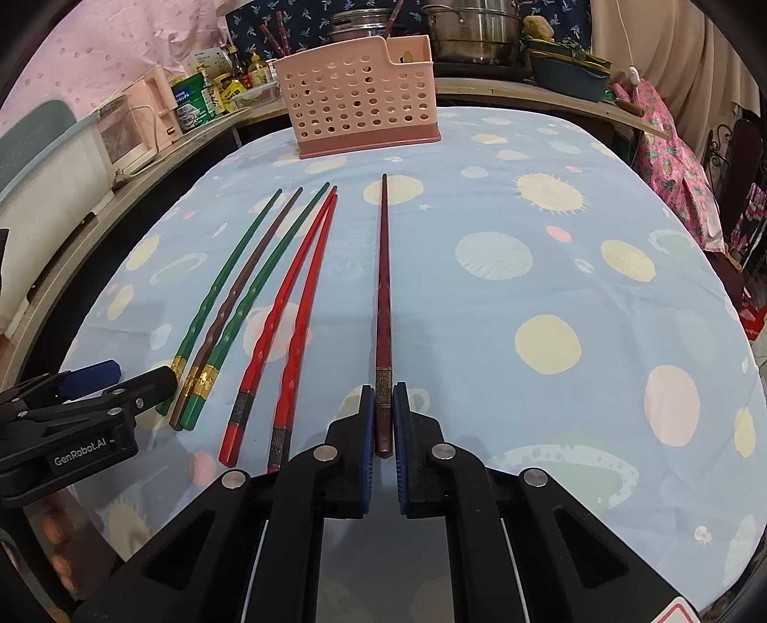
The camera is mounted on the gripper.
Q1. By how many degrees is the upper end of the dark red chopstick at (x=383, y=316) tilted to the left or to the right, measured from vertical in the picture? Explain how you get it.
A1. Ends: upper (x=384, y=174); lower (x=383, y=458)
Result: 0°

